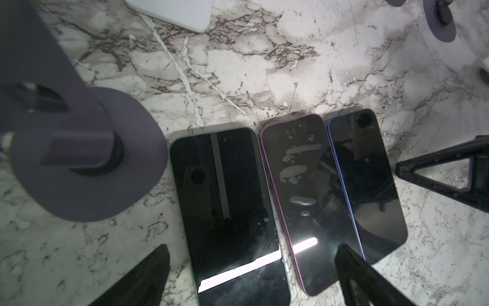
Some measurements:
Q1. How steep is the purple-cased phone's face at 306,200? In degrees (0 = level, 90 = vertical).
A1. 1°

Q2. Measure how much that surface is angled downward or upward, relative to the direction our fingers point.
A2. 33° upward

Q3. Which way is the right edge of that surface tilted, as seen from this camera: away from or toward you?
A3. Away from me

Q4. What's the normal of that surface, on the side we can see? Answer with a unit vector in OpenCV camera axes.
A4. (0.28, -0.13, -0.95)

